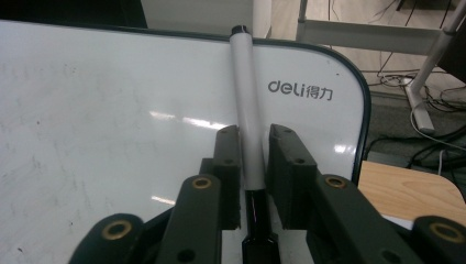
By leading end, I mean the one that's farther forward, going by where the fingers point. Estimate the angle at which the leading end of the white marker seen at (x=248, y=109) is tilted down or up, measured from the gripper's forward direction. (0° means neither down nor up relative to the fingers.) up by 69°
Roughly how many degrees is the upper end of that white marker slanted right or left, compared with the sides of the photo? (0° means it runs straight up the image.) left by 6°
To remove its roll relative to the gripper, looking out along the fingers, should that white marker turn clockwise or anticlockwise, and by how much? turn it clockwise by 6°
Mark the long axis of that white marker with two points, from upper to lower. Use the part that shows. (x=239, y=25) and (x=256, y=189)
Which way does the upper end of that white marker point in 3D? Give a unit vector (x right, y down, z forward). (-0.10, -0.99, 0.07)
